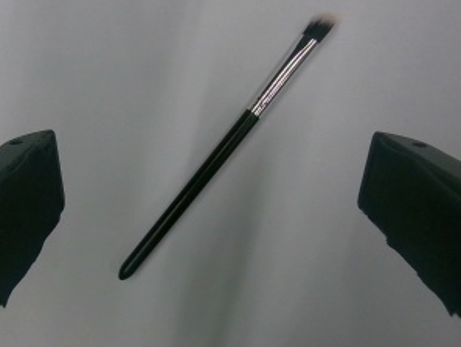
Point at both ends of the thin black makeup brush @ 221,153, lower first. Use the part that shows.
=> 120,279 and 328,19
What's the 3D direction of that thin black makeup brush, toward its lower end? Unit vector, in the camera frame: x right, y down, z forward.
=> x=-0.63, y=0.77, z=0.10
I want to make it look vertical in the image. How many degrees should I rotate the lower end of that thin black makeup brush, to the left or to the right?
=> turn it 39° to the right
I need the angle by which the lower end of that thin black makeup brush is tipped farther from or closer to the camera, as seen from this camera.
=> 5° farther from the camera
